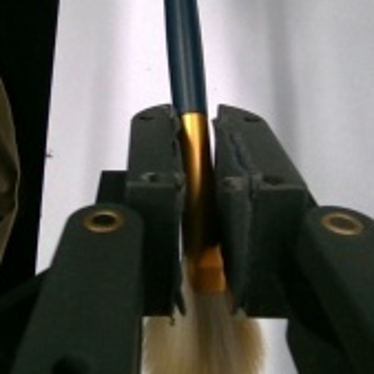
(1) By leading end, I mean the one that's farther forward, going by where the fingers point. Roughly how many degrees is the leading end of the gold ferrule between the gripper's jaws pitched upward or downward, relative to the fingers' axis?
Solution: 55° upward
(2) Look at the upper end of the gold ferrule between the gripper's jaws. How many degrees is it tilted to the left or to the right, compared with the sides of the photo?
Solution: 3° to the left
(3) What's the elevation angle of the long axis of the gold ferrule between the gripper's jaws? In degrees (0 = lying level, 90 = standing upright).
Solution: 7°
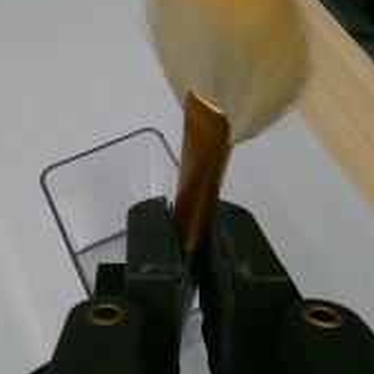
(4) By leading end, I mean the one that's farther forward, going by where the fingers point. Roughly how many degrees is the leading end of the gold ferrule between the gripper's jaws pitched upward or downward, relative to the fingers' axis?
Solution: 68° downward
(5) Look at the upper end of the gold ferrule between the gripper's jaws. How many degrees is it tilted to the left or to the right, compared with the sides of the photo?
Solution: 10° to the right
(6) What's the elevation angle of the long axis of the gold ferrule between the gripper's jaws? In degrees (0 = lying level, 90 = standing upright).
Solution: 65°
